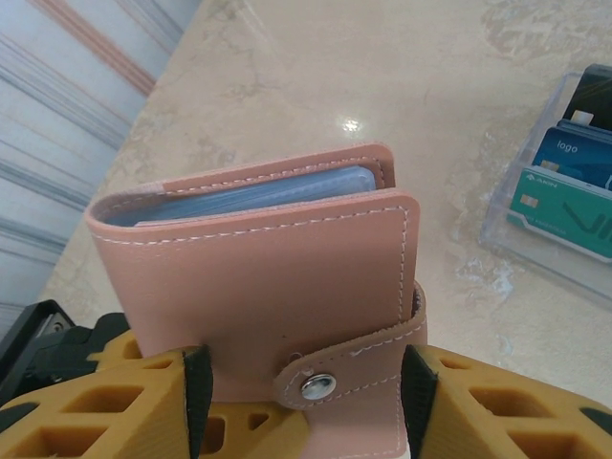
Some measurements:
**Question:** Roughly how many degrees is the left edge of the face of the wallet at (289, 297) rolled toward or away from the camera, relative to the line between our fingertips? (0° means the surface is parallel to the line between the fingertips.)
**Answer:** 3° toward.

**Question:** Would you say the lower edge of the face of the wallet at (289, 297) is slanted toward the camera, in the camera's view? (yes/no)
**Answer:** No.

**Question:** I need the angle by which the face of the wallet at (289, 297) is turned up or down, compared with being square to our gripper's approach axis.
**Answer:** 5° down.

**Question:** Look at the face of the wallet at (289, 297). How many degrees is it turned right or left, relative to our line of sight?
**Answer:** 1° right.

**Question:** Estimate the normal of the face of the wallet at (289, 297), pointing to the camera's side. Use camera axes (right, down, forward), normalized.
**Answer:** [0.05, 0.53, -0.84]

